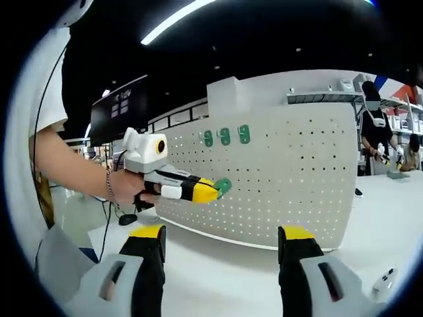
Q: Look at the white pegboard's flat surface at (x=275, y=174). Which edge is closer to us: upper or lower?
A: Upper.
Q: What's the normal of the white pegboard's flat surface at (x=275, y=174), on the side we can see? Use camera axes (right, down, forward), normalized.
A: (-0.54, 0.12, -0.83)
